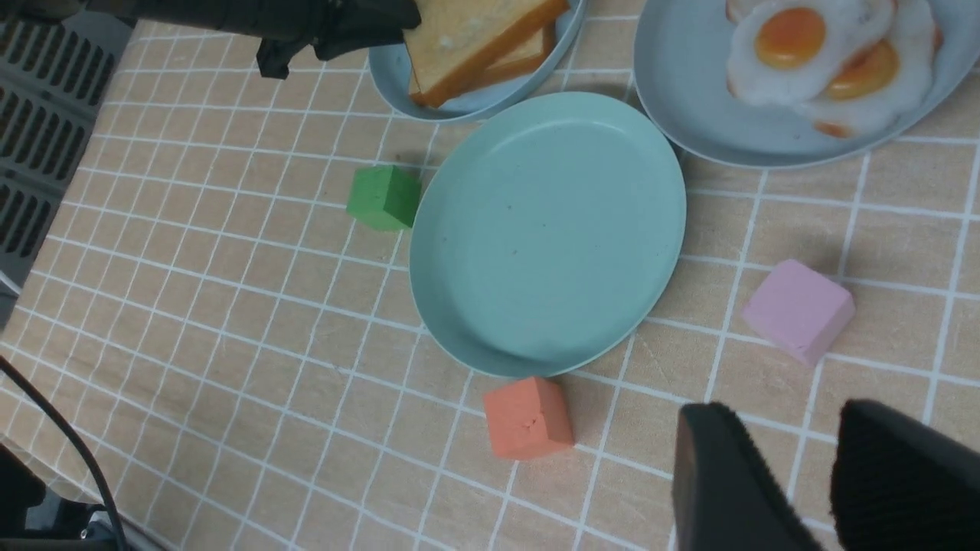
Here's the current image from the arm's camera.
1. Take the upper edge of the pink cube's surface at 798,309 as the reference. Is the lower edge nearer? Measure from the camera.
Yes.
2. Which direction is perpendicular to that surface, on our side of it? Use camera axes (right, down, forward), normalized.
[-0.51, -0.31, -0.80]
